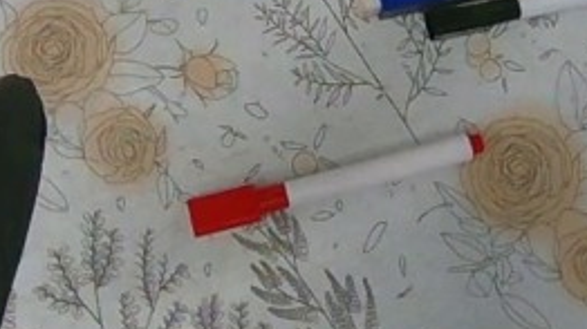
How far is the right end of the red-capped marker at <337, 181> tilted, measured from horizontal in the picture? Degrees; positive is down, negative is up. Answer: -15
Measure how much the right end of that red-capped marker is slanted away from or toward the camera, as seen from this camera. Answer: 7 degrees away
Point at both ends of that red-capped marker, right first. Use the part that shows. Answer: <483, 143> and <190, 220>
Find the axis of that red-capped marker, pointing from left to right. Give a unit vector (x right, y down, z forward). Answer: [0.97, -0.24, 0.07]
